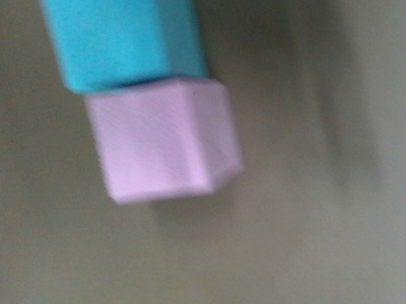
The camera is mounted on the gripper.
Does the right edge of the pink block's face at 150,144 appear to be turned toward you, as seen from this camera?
yes
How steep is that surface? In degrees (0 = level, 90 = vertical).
3°
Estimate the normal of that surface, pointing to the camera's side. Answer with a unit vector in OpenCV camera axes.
[-0.42, 0.10, -0.90]
